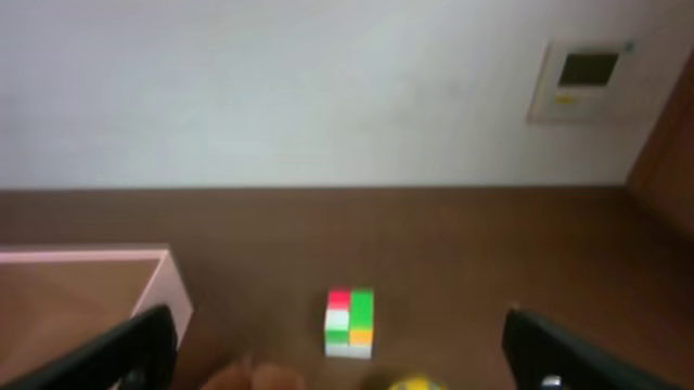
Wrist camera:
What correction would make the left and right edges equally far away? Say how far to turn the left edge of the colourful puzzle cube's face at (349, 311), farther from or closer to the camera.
Turn it 1 degree farther from the camera.
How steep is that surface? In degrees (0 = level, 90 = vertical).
1 degree.
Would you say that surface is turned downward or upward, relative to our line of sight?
Up.
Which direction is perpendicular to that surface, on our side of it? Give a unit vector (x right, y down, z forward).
x=0.01, y=-0.81, z=-0.59
